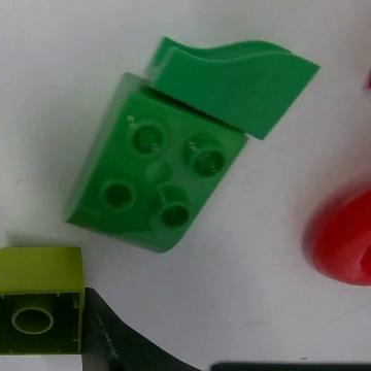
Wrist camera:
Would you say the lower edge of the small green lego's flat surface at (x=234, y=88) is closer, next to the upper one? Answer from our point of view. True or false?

false

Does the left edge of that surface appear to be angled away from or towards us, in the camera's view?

towards

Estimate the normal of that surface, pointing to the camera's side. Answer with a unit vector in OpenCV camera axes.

(0.22, 0.39, -0.89)

